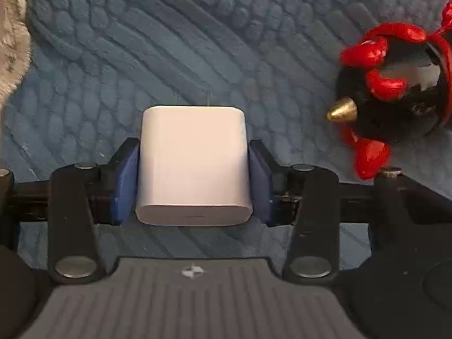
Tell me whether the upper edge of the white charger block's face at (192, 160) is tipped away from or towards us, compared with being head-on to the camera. away
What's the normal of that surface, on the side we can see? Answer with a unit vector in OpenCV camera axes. [0.13, -0.34, -0.93]
